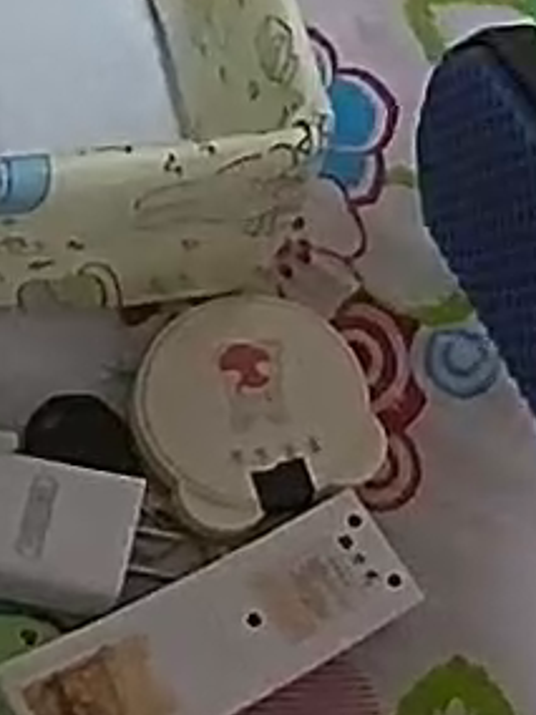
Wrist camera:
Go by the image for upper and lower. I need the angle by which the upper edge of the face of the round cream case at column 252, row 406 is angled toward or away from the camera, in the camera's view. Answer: Away by 23 deg.
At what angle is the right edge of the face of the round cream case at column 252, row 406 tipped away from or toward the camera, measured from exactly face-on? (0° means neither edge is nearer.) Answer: Away by 17 deg.
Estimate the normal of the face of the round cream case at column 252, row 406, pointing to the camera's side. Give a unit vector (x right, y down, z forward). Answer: x=0.27, y=-0.41, z=-0.87
